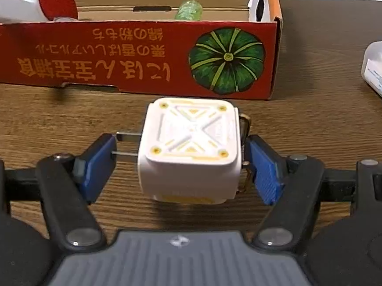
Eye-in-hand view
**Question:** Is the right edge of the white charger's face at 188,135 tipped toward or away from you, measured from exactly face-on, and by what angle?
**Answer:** 1 degree away

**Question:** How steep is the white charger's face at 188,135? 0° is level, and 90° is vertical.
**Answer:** 8 degrees

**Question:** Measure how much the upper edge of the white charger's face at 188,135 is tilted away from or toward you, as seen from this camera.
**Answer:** 42 degrees away

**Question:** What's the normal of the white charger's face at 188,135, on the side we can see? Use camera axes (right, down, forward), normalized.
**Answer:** x=0.01, y=-0.65, z=-0.76

